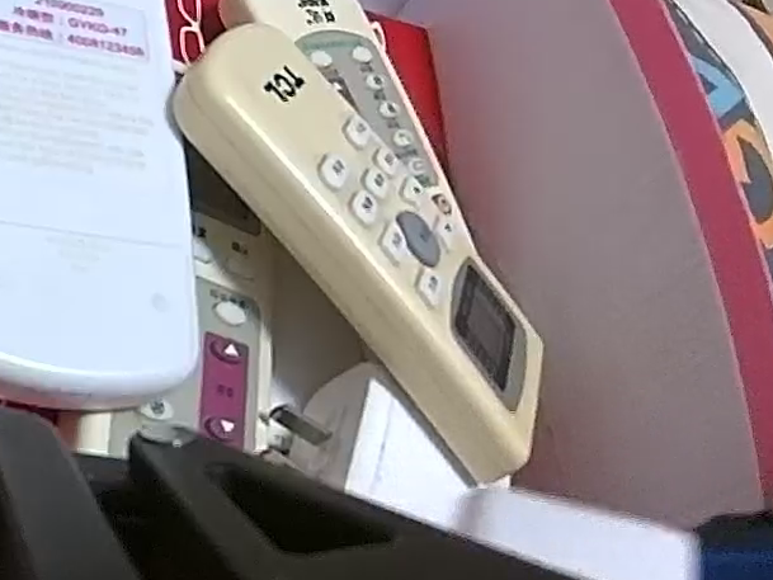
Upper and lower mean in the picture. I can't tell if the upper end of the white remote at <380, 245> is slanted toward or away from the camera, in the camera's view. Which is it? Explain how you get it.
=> Ends: upper <208, 47>; lower <534, 453>
Axis, lower to upper (right, down, forward): [-0.63, -0.74, -0.21]
Result: Toward
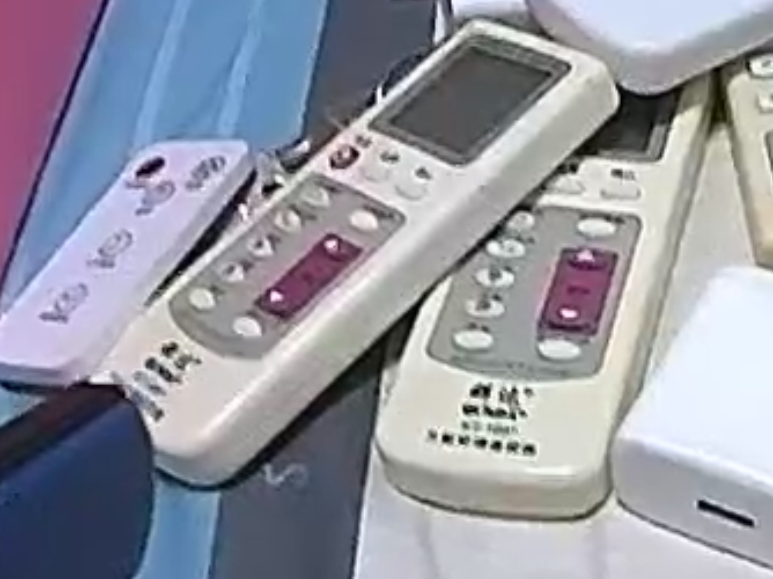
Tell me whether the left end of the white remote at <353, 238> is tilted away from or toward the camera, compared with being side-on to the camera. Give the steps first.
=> Ends: left <137, 444>; right <571, 32>
Axis, right to left (right, down, forward): [-0.68, 0.66, -0.31]
Result: Toward
